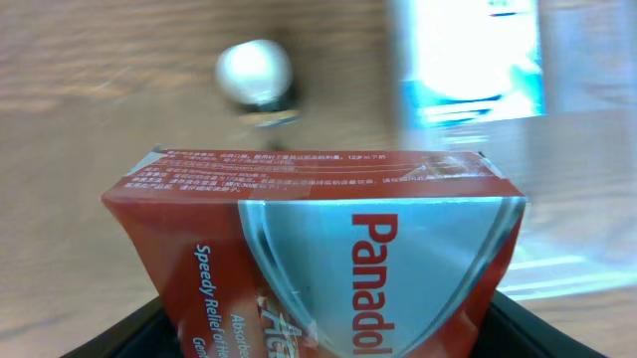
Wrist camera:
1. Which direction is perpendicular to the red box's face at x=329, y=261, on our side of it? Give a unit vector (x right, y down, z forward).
[-0.01, 0.41, -0.91]
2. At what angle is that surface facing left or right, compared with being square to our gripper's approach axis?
0 degrees
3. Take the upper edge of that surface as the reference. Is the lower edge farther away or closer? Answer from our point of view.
farther away
